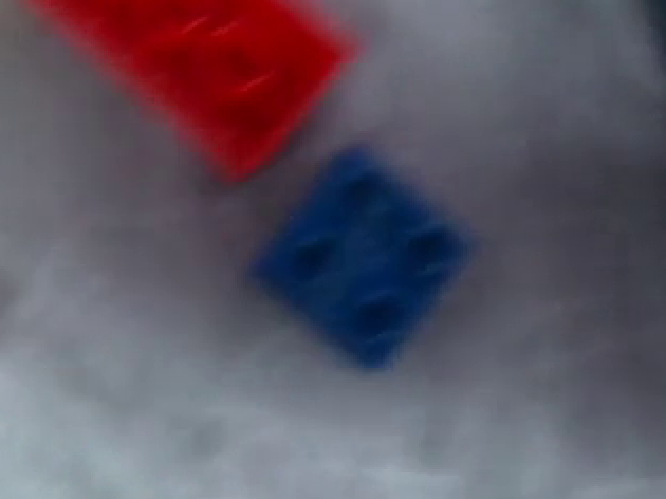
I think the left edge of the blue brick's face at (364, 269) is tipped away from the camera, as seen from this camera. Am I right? No.
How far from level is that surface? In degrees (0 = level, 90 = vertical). 2°.
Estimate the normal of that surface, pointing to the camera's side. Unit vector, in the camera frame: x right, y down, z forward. (0.17, -0.05, -0.98)
